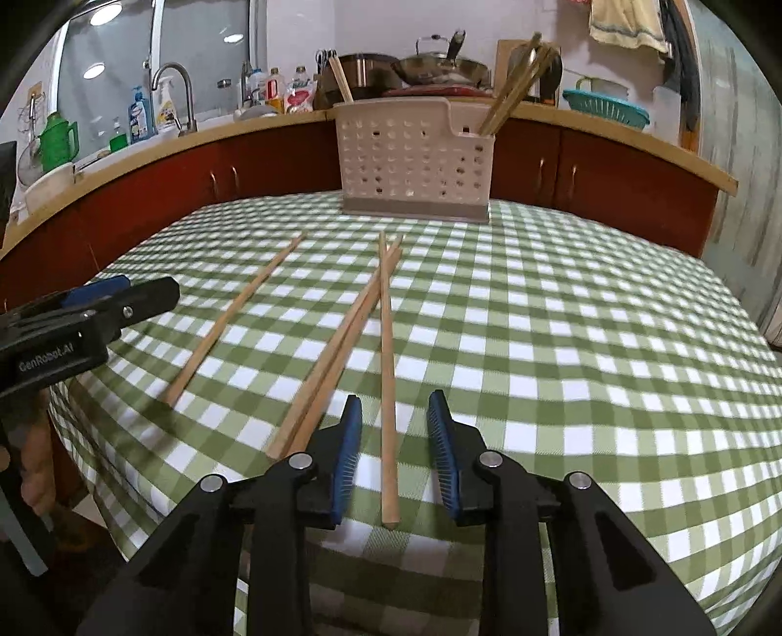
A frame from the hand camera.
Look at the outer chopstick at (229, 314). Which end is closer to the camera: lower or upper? Lower
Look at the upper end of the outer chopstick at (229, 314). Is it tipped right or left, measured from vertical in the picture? Right
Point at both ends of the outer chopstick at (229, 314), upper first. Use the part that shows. (304, 232) and (165, 402)
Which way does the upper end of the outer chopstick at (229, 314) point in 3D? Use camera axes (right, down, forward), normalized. [0.12, -0.59, 0.80]
